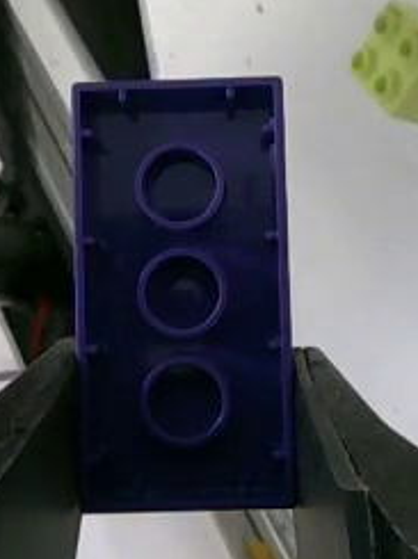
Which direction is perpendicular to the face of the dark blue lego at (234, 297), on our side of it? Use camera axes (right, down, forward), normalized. (-0.05, -0.08, -1.00)
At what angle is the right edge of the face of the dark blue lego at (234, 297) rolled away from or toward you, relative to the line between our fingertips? Toward by 1 degree.
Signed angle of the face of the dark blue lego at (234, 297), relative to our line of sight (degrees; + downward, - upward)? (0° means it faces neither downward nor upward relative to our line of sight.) -3
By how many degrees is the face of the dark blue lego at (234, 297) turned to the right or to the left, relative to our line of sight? Left by 1 degree.
